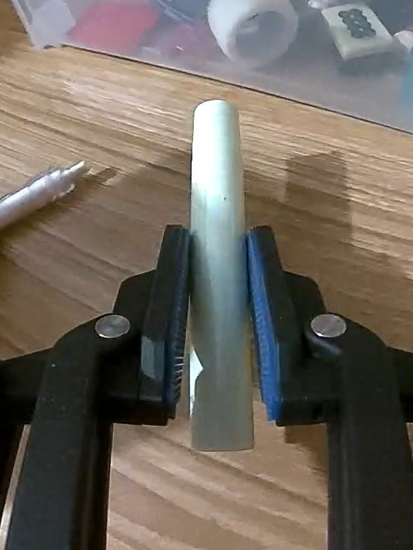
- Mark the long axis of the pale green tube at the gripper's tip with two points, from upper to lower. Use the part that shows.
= x=212, y=100 and x=225, y=452
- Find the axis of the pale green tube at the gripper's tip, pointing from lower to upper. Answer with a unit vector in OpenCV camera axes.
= (-0.02, -0.95, 0.31)
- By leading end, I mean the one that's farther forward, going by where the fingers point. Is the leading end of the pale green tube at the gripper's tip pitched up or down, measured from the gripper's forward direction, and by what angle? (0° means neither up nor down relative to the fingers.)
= 38° up
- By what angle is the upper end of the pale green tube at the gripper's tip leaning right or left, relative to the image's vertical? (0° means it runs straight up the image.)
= 2° left
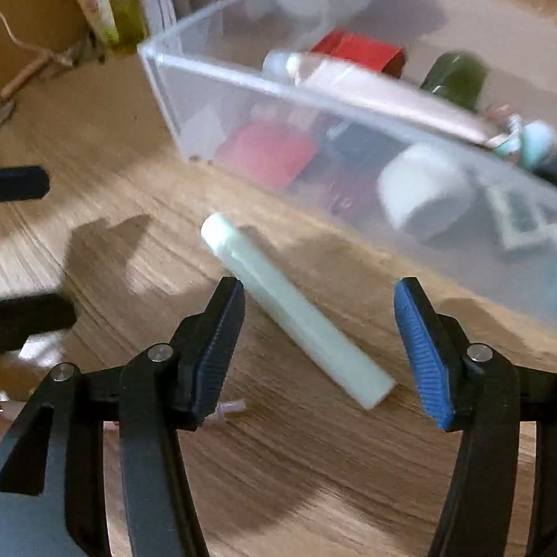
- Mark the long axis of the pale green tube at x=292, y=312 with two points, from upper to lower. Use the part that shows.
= x=207, y=218 and x=383, y=398
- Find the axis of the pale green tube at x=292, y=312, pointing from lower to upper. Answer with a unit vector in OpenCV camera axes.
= (-0.63, -0.65, 0.41)
